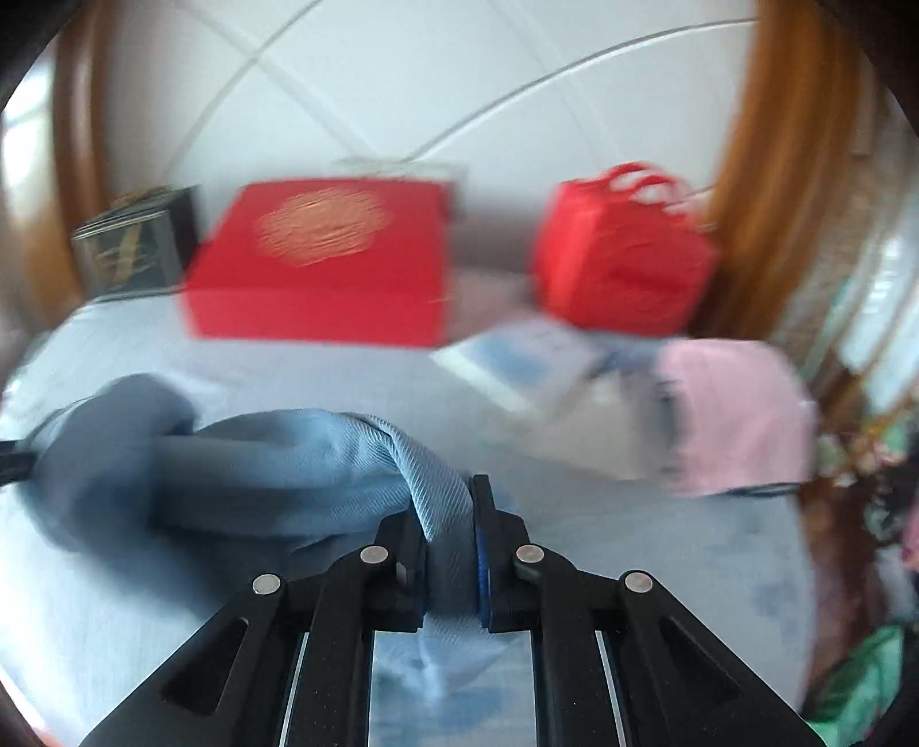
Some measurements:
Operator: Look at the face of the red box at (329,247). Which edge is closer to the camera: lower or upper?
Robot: lower
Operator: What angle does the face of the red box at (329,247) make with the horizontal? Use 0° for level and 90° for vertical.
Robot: 16 degrees
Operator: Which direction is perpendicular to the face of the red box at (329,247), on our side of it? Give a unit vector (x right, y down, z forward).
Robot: [0.15, -0.42, -0.89]
